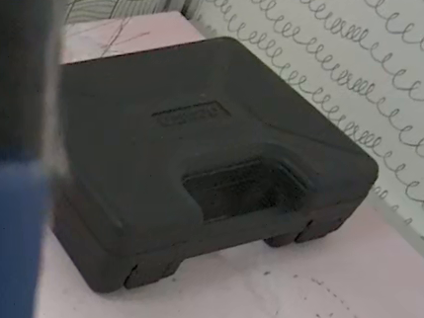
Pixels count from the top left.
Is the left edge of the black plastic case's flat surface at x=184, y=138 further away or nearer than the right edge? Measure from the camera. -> Nearer.
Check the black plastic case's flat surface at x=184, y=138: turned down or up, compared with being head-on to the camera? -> Up.
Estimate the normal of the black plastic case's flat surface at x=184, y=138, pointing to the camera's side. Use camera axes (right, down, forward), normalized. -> (0.36, -0.76, -0.53)
